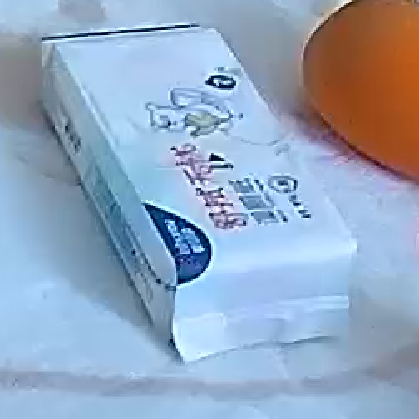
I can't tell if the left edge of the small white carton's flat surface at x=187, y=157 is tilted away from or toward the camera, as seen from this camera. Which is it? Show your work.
Normal (right, down, forward): [0.25, -0.73, -0.64]
Result: Toward.
